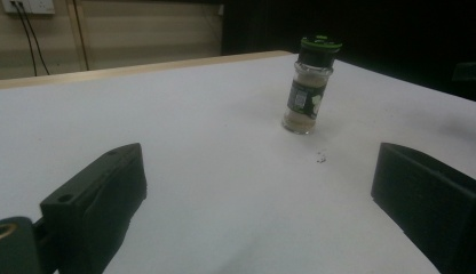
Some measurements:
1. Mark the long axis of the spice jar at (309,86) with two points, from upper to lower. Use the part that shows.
(322,35) and (297,133)
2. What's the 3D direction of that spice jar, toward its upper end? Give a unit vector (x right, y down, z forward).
(0.09, -0.84, -0.53)
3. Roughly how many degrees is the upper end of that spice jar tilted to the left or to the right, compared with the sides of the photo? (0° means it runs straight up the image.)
Right by 14°.
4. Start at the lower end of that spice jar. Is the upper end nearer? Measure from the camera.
Yes.
